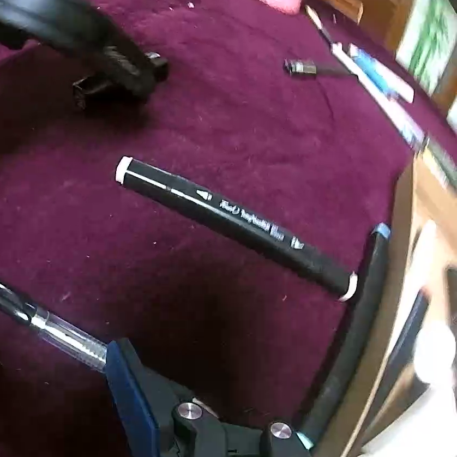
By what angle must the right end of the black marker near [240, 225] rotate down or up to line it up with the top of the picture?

Turn it 29° up.

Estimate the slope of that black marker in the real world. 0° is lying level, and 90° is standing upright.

1°.

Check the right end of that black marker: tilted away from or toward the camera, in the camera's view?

Away.

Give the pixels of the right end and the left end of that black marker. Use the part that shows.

[352, 296] and [118, 166]

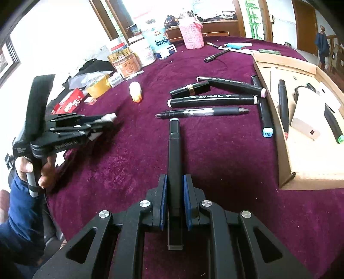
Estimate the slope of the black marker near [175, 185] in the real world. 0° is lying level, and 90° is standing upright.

0°.

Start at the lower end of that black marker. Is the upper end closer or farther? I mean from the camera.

Farther.

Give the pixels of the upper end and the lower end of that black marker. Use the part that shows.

[175, 118] and [175, 250]

